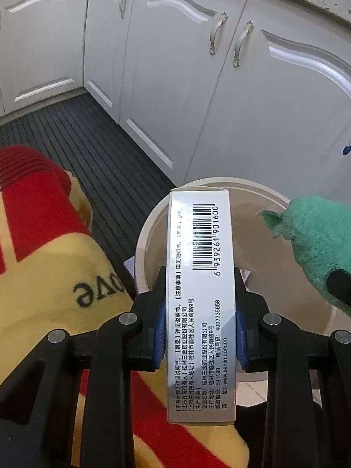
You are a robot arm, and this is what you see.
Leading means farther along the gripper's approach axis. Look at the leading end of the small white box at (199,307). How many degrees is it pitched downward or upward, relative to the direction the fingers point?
55° up

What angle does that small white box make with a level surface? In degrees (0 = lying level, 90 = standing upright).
14°

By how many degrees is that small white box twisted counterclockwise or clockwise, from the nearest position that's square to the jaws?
1° CCW

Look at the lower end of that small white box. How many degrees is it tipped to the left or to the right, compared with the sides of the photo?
0°

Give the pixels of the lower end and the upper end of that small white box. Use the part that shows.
(200,424) and (199,187)

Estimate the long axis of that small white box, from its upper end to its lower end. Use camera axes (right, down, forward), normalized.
x=-0.02, y=0.96, z=-0.28

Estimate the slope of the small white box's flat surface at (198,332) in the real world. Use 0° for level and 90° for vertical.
20°

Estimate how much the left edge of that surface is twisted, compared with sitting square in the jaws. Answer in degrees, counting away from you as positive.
-1

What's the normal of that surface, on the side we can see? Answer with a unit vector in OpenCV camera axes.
x=-0.07, y=-0.28, z=-0.96

